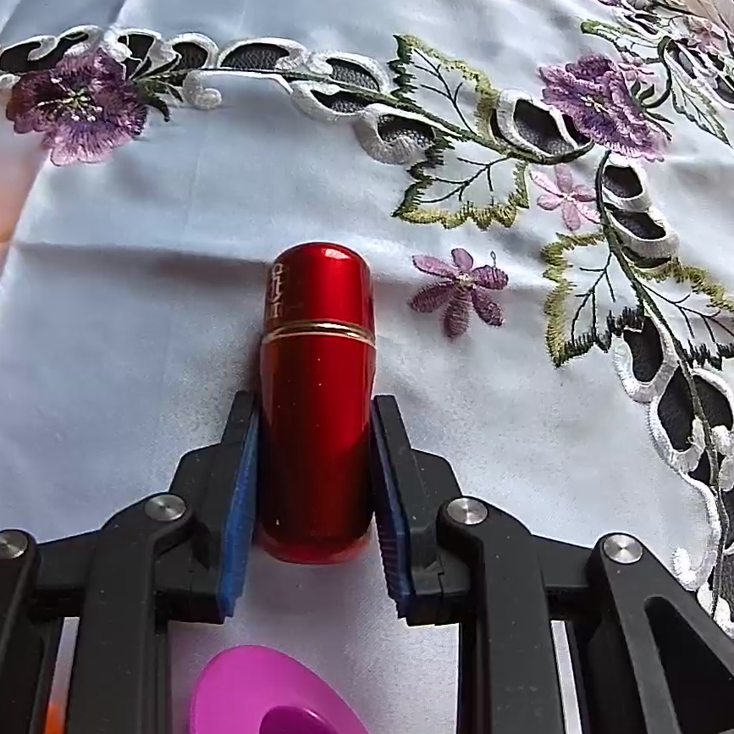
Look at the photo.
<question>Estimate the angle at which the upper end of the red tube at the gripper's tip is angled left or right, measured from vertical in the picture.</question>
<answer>right by 2 deg</answer>
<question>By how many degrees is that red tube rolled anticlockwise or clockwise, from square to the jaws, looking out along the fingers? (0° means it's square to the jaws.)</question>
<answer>clockwise by 3 deg</answer>
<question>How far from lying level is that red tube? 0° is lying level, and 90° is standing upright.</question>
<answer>9 deg</answer>
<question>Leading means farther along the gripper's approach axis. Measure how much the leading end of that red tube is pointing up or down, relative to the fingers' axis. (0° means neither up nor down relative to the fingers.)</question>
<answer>up by 55 deg</answer>
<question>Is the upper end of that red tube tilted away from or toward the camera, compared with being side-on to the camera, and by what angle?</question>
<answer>away by 7 deg</answer>
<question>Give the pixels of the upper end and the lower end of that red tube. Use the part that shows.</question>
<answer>x=325, y=243 and x=313, y=563</answer>
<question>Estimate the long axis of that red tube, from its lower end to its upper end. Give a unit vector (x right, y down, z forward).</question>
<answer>x=0.01, y=-0.98, z=0.18</answer>
